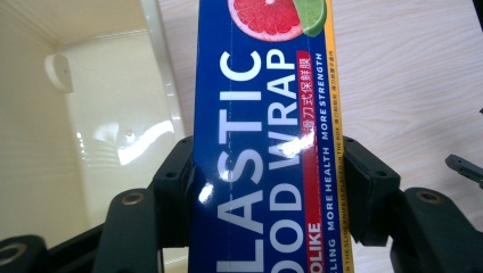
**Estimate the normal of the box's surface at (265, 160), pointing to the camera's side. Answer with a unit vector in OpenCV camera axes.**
(0.00, -0.19, -0.98)

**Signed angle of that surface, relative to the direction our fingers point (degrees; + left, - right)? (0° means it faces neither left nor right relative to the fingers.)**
0

